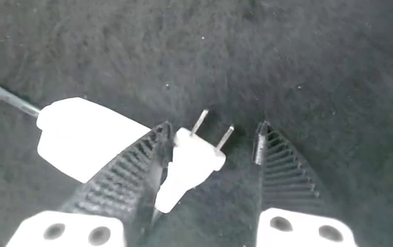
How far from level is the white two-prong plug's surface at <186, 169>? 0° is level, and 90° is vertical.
6 deg
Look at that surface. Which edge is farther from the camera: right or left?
the left edge
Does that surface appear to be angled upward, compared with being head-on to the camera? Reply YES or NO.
NO
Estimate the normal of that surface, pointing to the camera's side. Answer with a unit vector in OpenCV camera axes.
[-0.18, 0.36, -0.92]
